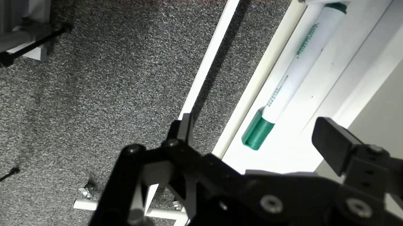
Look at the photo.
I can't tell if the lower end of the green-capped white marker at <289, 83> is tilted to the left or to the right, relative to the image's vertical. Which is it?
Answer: left
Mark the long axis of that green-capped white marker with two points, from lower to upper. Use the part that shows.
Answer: <248, 147> and <340, 3>
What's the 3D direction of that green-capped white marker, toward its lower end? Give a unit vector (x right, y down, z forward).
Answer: (-0.42, 0.83, 0.36)
